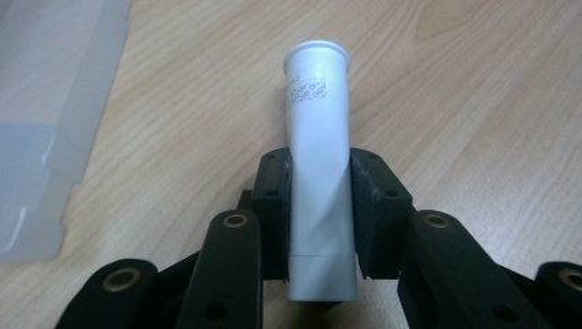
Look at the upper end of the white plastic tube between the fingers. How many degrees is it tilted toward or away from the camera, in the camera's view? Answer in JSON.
{"direction": "away", "degrees": 18}
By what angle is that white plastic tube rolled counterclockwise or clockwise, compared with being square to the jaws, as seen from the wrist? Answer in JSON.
{"direction": "counterclockwise", "degrees": 1}
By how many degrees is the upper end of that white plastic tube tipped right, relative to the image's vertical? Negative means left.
-3
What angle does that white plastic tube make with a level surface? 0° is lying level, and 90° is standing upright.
8°
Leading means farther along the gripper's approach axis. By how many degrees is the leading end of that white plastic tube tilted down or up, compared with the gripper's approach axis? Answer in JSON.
{"direction": "up", "degrees": 56}
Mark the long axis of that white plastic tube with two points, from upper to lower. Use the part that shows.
(312, 41) and (324, 301)
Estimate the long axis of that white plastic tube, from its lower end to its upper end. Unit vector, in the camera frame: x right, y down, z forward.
x=-0.02, y=-0.96, z=0.28
